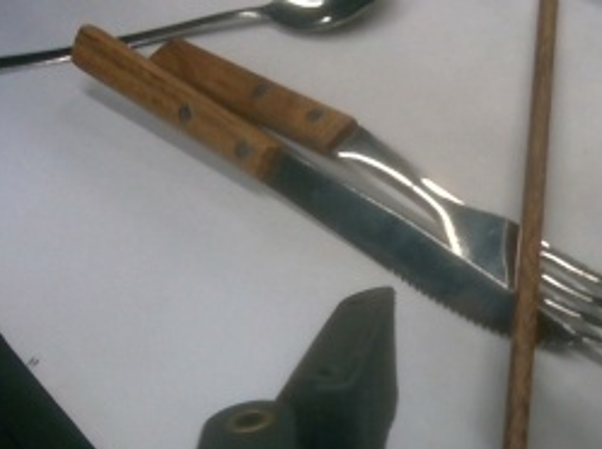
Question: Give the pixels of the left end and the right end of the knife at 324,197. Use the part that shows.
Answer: 74,39 and 516,317

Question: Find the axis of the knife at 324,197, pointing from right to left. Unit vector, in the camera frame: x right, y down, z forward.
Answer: [-0.71, -0.47, 0.53]

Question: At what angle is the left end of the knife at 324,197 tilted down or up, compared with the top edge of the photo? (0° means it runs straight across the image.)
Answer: 32 deg up.

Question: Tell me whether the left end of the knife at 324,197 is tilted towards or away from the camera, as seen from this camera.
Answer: Away from the camera.

